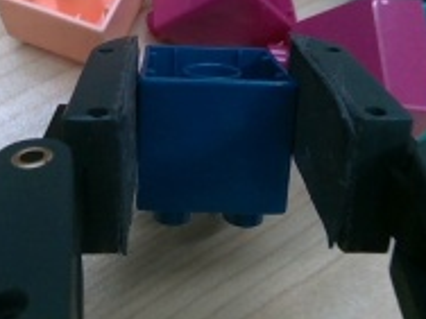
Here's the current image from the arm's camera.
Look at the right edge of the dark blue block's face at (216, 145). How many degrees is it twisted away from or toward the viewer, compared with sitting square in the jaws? toward the viewer by 2 degrees
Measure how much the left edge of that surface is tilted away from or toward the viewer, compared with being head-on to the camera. toward the viewer by 4 degrees
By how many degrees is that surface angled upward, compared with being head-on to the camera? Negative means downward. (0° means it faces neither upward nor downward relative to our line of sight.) -19
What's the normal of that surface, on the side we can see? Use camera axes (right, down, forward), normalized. [0.06, 0.35, -0.93]
